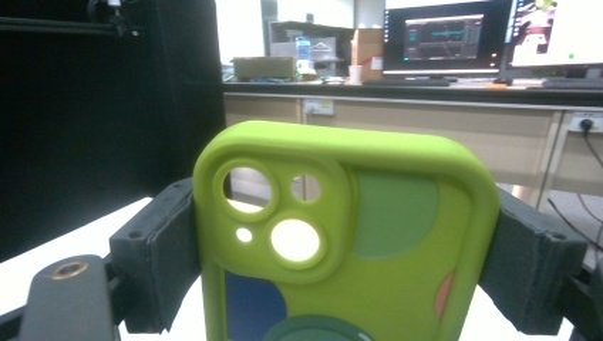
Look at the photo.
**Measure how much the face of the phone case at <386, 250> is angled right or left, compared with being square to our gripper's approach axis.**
Left by 5 deg.

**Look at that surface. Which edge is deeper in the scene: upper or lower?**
The lower edge.

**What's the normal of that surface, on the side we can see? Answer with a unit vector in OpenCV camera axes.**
(-0.09, 0.29, -0.95)

